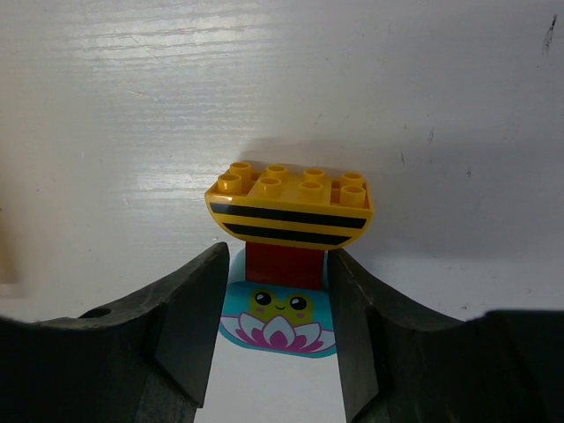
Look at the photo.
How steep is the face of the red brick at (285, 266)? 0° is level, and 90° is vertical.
4 deg
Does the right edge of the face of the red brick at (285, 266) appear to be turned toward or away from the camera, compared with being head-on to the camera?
Toward
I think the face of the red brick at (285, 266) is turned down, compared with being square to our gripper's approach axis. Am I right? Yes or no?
No
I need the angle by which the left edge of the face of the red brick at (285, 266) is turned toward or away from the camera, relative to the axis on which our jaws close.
Away by 8 deg
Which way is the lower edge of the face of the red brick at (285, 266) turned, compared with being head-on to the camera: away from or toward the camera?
Away
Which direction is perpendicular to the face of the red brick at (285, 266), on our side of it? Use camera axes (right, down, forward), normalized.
[-0.18, 0.34, -0.92]
